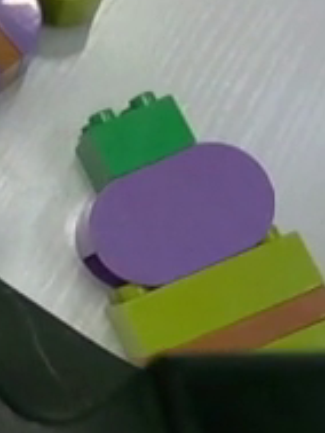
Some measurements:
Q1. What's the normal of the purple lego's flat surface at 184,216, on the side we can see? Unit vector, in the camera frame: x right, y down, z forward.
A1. [0.22, -0.14, -0.97]

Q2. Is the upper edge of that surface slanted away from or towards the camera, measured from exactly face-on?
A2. Away from the camera.

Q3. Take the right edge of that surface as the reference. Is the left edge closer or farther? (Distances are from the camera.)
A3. Closer.

